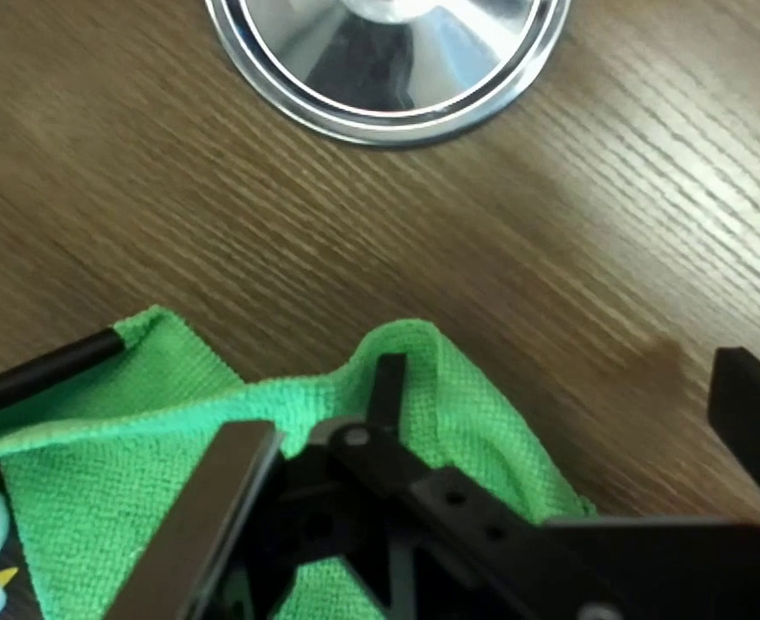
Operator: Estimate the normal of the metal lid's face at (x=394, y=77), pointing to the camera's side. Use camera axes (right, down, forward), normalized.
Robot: (-0.11, 0.10, -0.99)
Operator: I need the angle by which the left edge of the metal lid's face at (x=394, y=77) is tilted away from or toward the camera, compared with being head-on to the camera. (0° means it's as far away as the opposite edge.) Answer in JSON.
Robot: {"direction": "away", "degrees": 5}
